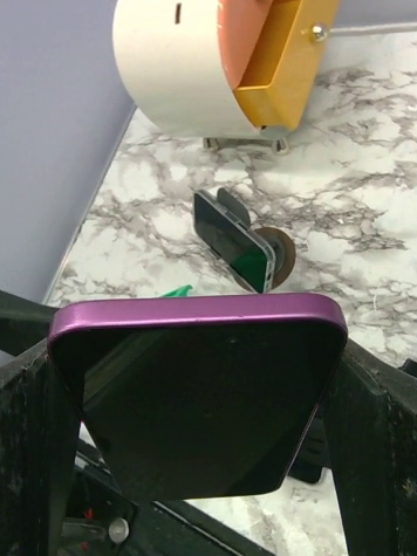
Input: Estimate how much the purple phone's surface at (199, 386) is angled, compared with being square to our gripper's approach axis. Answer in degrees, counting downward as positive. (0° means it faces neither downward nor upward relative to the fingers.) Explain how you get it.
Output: Normal (right, down, forward): (0.03, 0.73, -0.68)
Fingers: (0.01, -0.76, 0.65)
Result: -3
